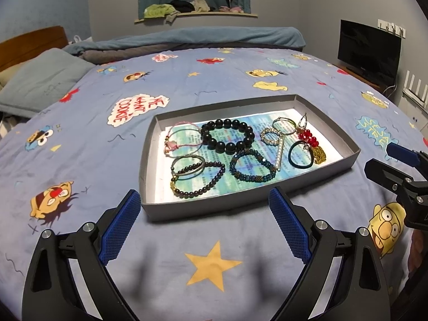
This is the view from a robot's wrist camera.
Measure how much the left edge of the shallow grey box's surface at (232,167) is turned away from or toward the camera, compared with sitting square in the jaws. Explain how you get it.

Normal (right, down, forward): x=-0.06, y=-0.71, z=-0.70
Line between the fingertips: x=1.00, y=0.00, z=0.06
Result: Away by 6 deg.

